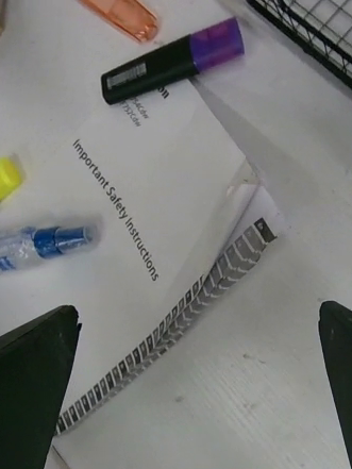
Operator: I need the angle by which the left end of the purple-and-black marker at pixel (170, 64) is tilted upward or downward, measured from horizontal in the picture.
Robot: down by 22 degrees
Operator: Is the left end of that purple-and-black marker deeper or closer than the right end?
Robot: deeper
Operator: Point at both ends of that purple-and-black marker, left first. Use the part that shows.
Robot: (101, 93) and (241, 35)
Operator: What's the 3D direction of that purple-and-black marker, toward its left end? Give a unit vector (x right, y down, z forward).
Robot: [-0.87, 0.21, 0.44]
